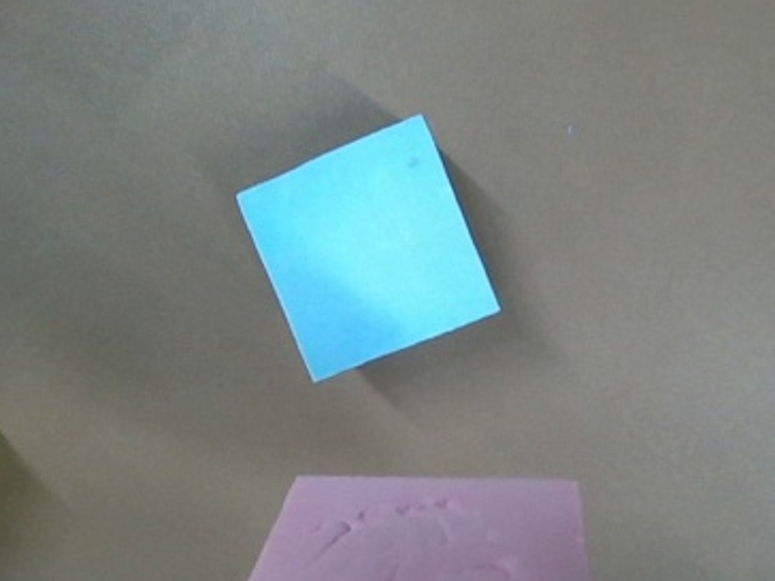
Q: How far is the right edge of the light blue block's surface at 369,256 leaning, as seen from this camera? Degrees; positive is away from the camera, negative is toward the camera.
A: -7
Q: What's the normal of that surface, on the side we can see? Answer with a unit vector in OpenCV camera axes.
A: [-0.09, 0.06, -0.99]
